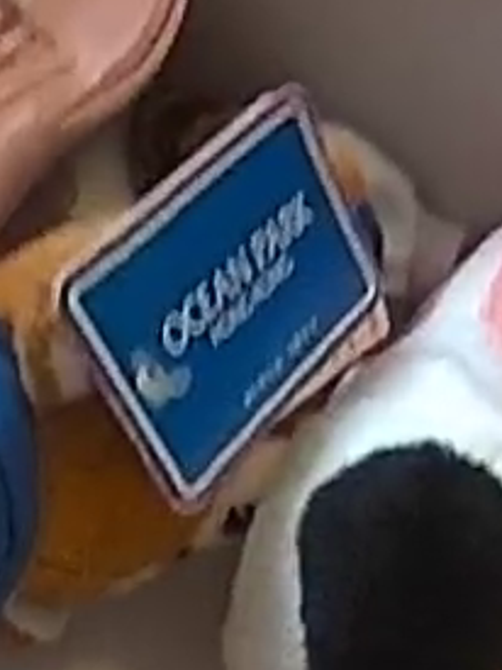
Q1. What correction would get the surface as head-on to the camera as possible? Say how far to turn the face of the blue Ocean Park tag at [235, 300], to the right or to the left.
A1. Turn it 48 deg left.

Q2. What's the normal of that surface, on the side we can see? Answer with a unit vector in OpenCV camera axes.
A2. (0.74, -0.06, -0.67)

